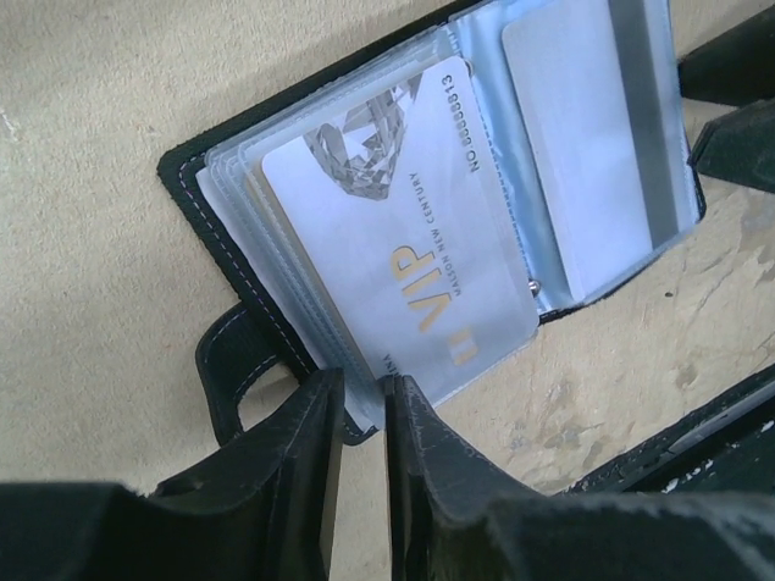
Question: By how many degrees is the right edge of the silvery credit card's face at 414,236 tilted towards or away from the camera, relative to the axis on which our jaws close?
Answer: Away from the camera by 24 degrees.

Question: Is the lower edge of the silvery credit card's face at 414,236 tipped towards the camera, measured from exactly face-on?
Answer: No.

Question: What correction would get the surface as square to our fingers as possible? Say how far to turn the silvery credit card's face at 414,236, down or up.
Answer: Turn it down by 26 degrees.

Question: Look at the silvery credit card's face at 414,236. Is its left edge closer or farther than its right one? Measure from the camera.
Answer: Closer.

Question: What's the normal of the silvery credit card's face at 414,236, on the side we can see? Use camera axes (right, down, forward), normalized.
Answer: x=0.41, y=0.33, z=-0.85

